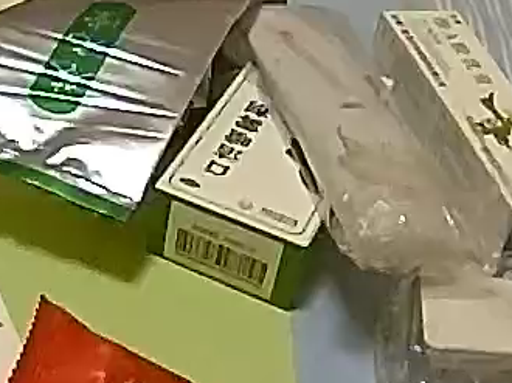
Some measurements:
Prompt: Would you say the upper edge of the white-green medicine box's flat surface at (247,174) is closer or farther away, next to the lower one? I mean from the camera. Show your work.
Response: Normal (right, down, forward): [0.17, -0.75, -0.64]
Result: Farther away.

